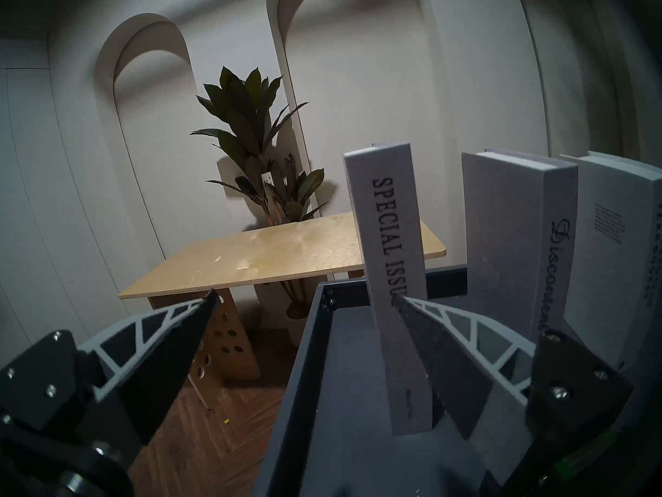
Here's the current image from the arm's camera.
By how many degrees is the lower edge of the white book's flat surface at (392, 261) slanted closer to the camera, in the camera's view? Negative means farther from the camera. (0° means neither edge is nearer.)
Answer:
-25
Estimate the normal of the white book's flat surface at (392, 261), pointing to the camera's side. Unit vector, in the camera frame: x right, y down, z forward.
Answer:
[0.04, 0.37, -0.93]
